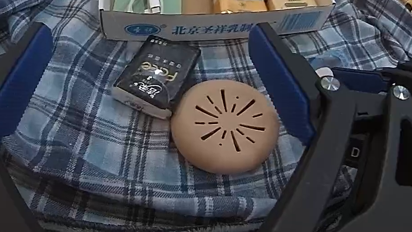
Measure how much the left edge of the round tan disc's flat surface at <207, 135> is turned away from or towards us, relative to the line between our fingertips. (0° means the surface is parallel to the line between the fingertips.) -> Towards by 4 deg.
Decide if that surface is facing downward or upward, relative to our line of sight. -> Up.
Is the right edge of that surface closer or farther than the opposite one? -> Farther.
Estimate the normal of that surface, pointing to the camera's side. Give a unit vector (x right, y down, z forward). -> (0.22, -0.46, -0.86)
